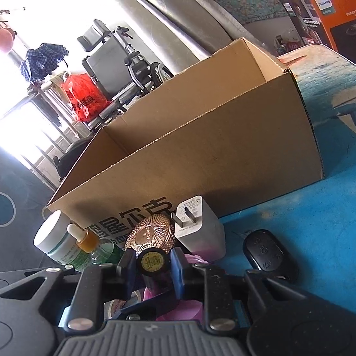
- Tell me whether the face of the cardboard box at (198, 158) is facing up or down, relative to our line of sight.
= Down.
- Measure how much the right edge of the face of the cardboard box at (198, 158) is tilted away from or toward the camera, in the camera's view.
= Toward by 2 degrees.
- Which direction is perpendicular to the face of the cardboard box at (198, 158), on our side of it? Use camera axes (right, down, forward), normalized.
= x=-0.10, y=0.65, z=-0.75
